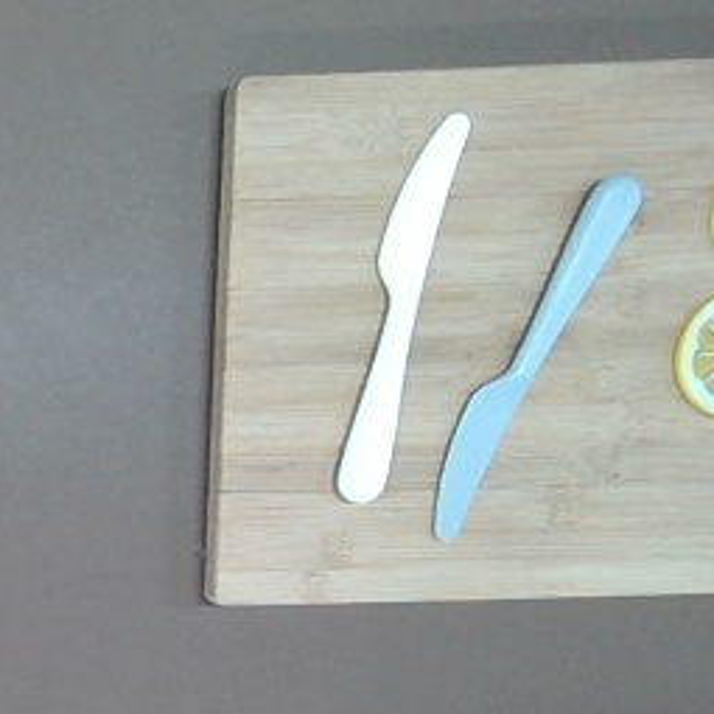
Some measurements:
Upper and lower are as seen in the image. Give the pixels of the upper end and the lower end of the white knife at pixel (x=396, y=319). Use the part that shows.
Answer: (x=439, y=113) and (x=358, y=503)
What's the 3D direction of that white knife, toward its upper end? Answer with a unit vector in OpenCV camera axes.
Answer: x=0.13, y=-0.98, z=0.12
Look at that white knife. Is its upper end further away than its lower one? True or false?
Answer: true
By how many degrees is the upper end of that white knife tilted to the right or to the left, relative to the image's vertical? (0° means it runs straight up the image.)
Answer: 12 degrees right
